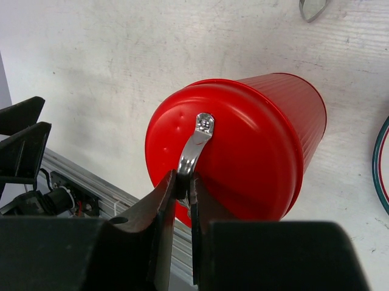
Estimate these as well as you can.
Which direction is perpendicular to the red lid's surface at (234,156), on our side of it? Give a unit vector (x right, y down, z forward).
x=-0.48, y=0.29, z=-0.83

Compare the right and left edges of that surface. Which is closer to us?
Right.

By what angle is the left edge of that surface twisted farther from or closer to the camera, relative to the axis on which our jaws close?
Farther by 29°.

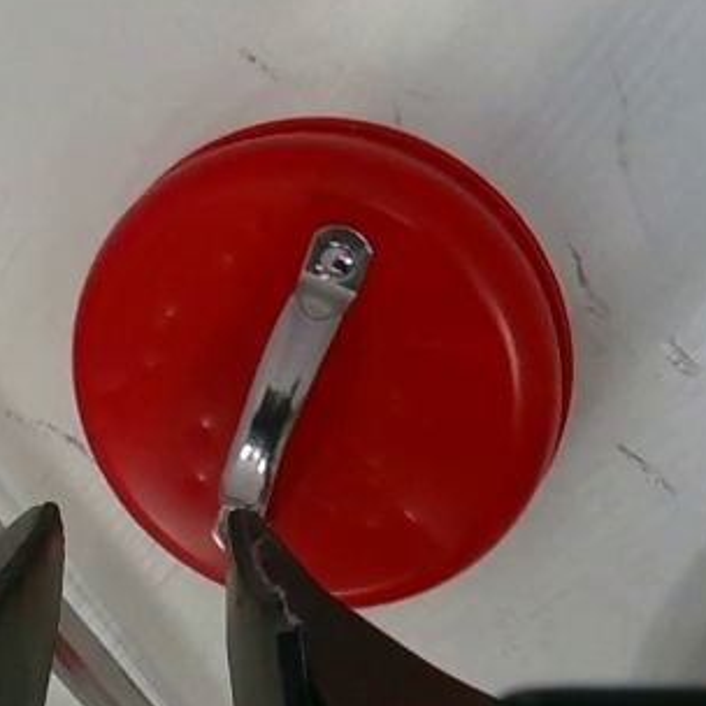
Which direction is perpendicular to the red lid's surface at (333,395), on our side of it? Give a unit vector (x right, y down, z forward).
x=-0.19, y=0.32, z=-0.93

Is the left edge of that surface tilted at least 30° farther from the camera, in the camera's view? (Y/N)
N

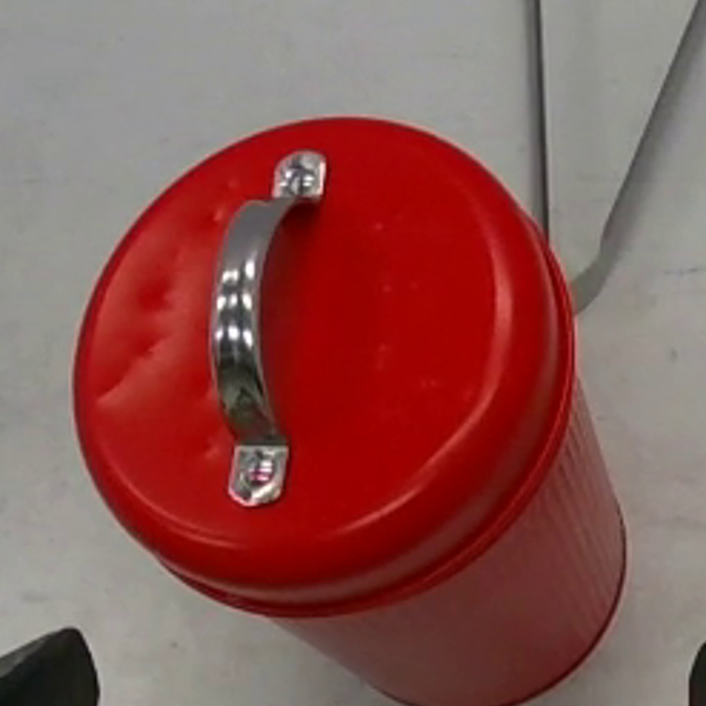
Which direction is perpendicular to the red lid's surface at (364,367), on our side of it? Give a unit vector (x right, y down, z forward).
x=-0.30, y=-0.44, z=-0.85

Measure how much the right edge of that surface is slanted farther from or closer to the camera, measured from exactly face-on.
Closer by 19°.

